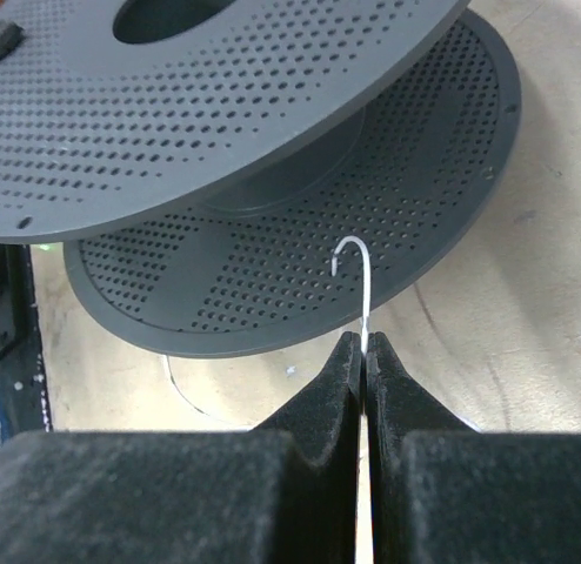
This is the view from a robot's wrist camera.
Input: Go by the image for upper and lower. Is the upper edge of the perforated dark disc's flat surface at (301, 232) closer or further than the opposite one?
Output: further
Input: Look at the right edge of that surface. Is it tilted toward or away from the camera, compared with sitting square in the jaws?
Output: toward the camera
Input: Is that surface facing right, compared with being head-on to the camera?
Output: no
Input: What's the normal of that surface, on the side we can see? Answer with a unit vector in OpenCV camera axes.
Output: x=-0.45, y=-0.46, z=-0.76
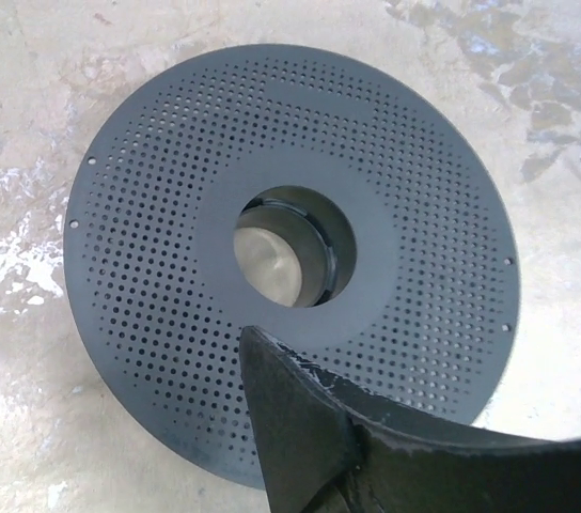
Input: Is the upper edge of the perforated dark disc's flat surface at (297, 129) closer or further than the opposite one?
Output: further
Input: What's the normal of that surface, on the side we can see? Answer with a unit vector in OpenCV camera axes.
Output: x=0.35, y=-0.24, z=-0.90
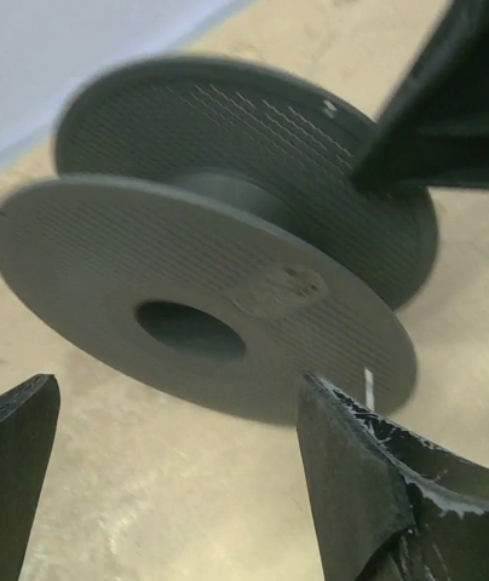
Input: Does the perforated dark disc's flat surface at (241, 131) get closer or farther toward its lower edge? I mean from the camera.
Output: farther
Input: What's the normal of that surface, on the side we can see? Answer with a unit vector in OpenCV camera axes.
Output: x=-0.27, y=0.68, z=-0.68
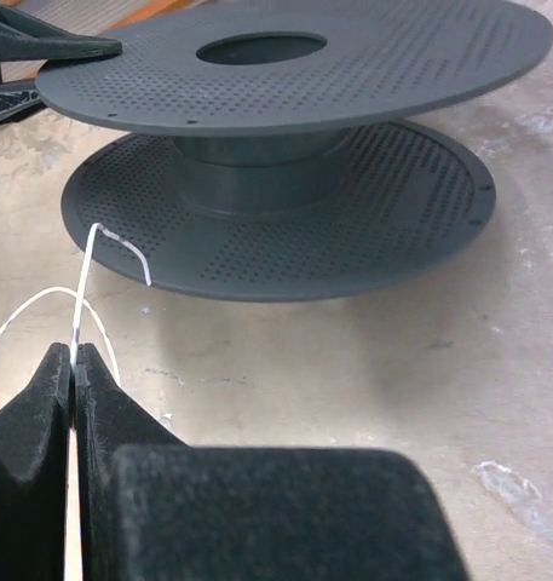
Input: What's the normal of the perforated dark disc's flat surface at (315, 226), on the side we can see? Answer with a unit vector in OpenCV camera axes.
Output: x=0.07, y=-0.76, z=-0.65
